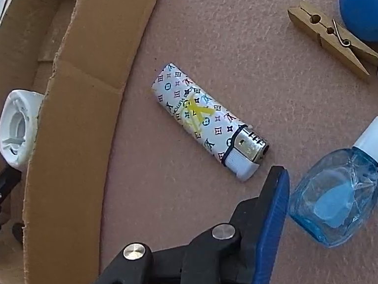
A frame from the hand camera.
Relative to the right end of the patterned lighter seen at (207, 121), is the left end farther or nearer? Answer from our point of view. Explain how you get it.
Ends: left (159, 73); right (258, 167)
Axis, right to left (right, down, forward): (-0.61, -0.61, 0.51)
Result: farther

